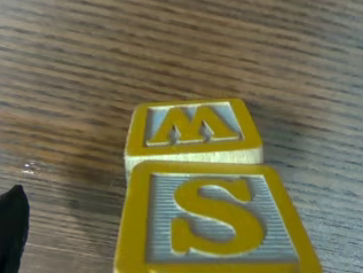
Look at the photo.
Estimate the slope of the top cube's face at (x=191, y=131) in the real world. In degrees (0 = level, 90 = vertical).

84°

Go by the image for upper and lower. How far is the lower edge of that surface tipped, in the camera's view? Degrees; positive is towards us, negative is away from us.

58

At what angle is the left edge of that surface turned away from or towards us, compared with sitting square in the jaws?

Away from us by 3°

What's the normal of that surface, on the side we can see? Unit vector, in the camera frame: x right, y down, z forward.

x=-0.07, y=-0.84, z=-0.54

